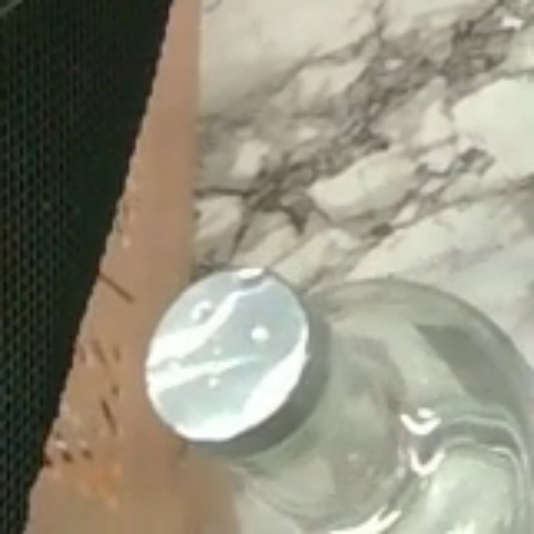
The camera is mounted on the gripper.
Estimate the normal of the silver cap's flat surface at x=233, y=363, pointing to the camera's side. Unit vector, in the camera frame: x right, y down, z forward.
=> x=-0.31, y=-0.33, z=-0.89
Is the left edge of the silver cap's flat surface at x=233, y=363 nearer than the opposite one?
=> No.
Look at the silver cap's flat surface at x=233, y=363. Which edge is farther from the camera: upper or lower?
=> Upper.
